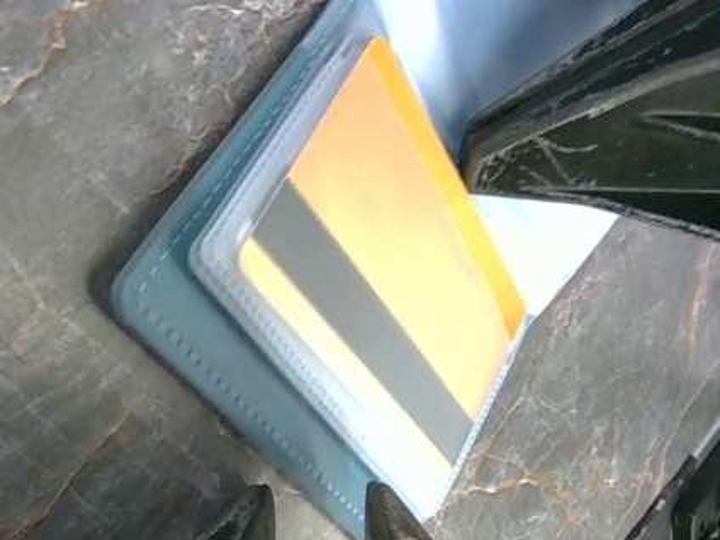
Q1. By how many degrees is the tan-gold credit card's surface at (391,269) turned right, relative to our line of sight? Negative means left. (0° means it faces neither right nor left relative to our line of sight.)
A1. 49

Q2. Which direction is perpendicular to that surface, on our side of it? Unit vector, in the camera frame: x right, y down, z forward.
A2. (0.73, 0.08, -0.68)

